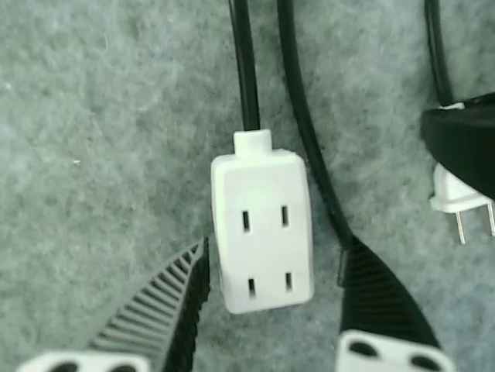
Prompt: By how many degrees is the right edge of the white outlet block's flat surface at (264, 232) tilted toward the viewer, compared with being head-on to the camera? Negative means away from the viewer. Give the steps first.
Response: Normal (right, down, forward): [0.15, 0.16, -0.98]
Result: -12

